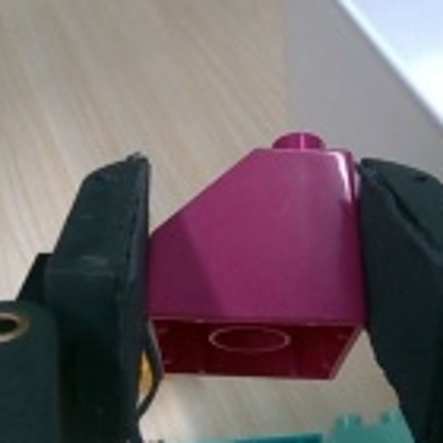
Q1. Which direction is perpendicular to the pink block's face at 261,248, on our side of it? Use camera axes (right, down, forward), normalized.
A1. x=-0.01, y=-0.38, z=-0.93

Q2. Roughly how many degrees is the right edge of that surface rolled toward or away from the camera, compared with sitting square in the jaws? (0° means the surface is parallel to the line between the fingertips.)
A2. 3° toward

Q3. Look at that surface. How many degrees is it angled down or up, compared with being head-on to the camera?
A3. 20° up

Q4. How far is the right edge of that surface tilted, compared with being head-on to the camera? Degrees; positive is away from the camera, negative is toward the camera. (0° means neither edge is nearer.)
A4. 3

